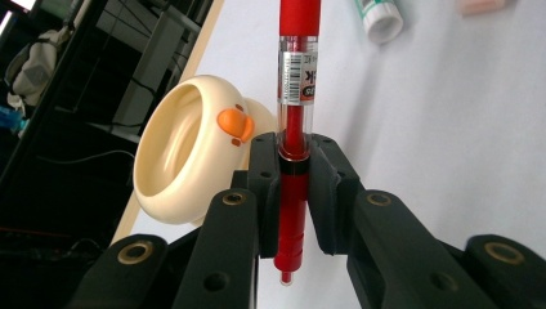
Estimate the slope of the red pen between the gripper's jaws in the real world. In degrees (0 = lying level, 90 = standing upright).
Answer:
29°
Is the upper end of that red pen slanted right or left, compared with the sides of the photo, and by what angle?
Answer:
2° right
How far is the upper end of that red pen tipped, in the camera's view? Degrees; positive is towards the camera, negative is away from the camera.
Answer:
17
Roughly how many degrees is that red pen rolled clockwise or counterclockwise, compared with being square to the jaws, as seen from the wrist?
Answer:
1° clockwise
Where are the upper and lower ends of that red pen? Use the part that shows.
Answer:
x=299, y=0 and x=290, y=284
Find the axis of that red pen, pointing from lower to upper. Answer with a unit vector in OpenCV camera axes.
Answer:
[0.01, -0.96, -0.26]
